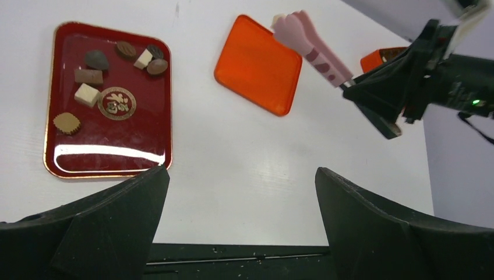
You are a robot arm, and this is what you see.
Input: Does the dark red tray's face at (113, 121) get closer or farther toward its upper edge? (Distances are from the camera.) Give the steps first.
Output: Normal (right, down, forward): [0.46, -0.20, -0.86]
Result: Farther.
